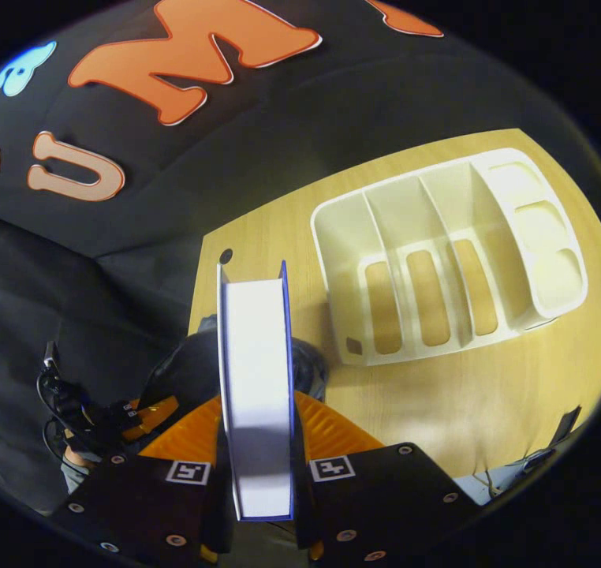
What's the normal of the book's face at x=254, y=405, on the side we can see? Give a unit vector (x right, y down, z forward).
[0.12, -0.29, -0.95]

